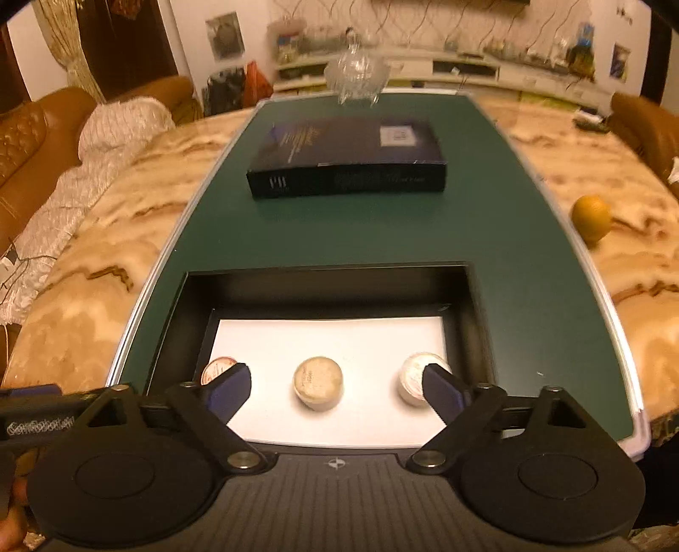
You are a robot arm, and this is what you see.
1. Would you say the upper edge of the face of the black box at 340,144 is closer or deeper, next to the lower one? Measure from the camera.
deeper
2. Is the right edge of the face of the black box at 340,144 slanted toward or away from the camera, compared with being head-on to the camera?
toward
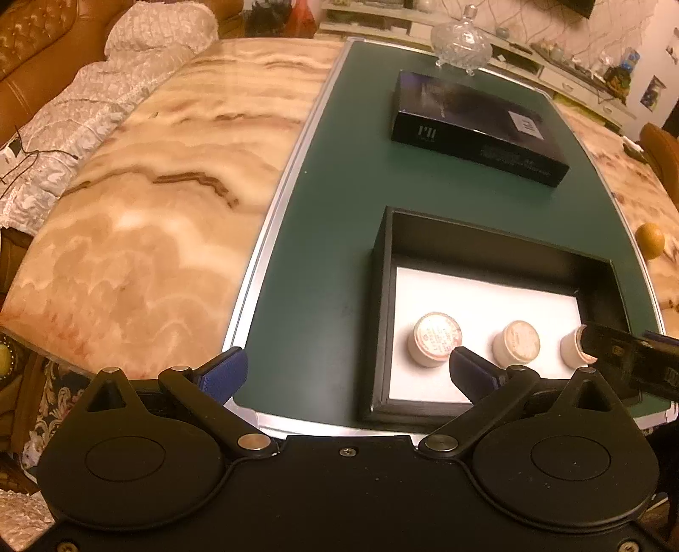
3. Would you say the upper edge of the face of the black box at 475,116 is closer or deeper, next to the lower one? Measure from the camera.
deeper
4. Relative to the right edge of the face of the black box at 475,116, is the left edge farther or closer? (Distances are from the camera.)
closer
